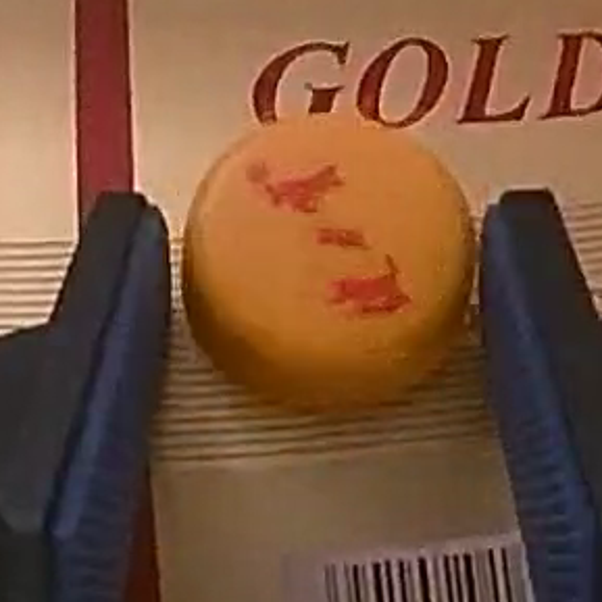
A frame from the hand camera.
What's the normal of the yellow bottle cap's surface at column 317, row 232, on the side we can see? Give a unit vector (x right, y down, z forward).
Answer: [-0.01, -0.37, -0.93]
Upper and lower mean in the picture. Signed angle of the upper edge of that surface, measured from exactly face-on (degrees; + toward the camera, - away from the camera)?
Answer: -25
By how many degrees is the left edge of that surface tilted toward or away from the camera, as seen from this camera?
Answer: 0°
